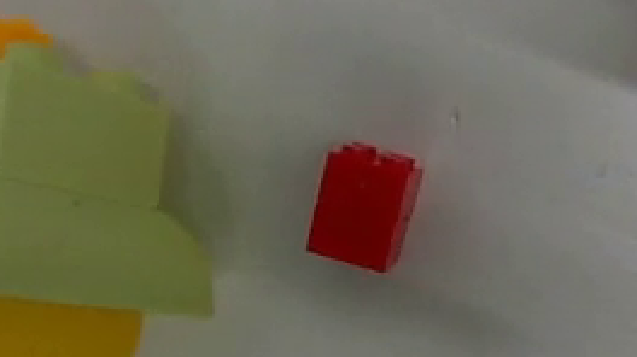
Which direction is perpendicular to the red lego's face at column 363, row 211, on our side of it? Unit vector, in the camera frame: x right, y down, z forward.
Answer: x=-0.26, y=0.08, z=-0.96
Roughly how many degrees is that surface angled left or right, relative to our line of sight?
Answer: Left by 13 deg.
